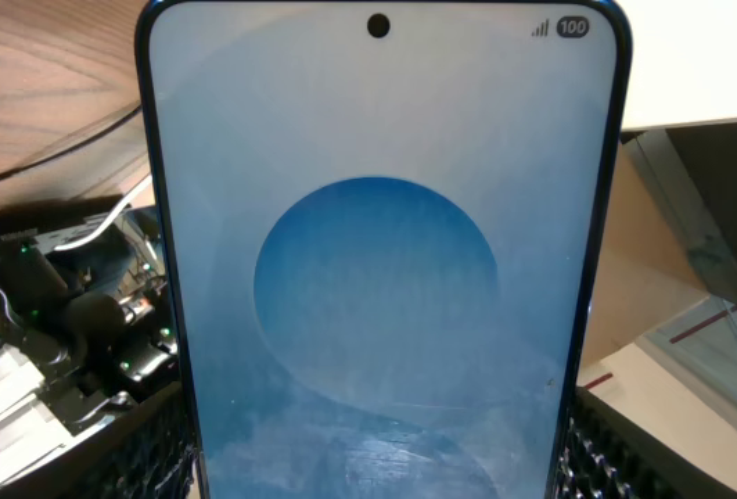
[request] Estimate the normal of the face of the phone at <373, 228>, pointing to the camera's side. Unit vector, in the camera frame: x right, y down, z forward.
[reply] [-0.05, 0.29, -0.96]
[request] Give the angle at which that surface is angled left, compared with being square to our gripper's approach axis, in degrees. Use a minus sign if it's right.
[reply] 1
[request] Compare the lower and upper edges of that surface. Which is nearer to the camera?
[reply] the upper edge
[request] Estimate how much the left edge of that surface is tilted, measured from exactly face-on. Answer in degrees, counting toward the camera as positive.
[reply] -2
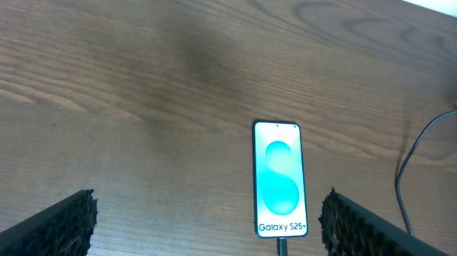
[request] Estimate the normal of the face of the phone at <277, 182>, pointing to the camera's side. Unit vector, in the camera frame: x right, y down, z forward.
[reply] [0.29, -0.20, -0.94]
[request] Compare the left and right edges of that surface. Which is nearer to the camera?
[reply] the left edge
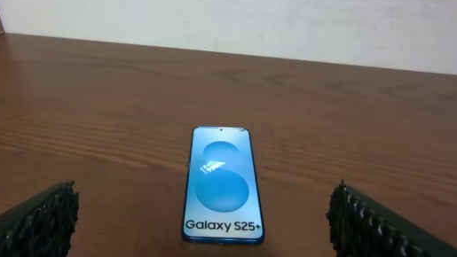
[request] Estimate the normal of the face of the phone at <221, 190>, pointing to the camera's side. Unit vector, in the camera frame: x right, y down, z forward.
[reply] [0.08, -0.78, -0.62]
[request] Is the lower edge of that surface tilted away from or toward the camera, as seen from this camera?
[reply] toward
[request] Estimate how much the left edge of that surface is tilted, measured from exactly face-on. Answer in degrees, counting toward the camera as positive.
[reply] 5
